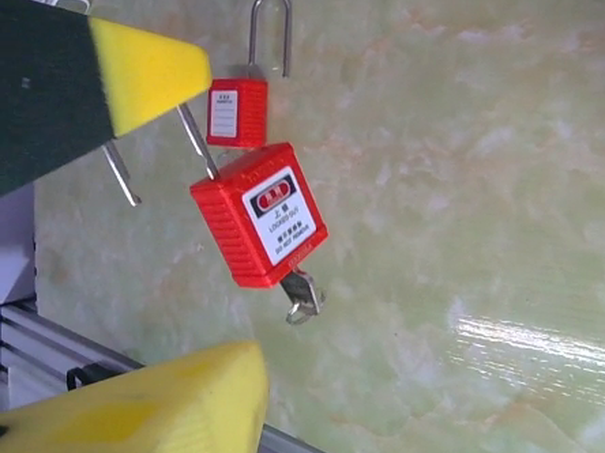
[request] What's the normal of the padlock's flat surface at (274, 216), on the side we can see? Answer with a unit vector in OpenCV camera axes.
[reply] [0.70, -0.02, -0.72]
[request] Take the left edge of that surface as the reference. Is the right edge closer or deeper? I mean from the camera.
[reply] deeper
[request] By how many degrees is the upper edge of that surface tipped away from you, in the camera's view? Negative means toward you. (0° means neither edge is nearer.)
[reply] 2
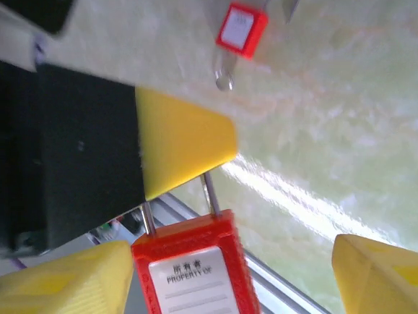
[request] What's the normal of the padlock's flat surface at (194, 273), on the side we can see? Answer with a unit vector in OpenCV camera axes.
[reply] [-0.08, 0.09, -0.99]
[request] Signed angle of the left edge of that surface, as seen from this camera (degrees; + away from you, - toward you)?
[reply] 8
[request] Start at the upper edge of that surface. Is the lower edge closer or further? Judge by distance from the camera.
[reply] further
